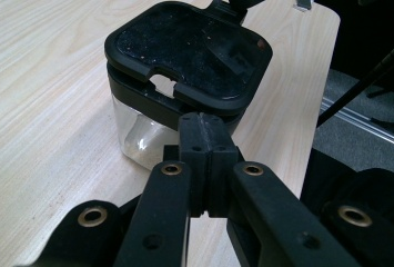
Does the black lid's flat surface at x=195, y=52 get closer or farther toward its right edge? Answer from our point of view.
farther
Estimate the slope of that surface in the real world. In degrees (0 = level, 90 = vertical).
1 degree
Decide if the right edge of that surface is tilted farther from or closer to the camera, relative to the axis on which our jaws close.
farther
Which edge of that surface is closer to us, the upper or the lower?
lower
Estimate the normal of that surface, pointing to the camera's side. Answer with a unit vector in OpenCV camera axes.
x=0.20, y=-0.54, z=-0.82
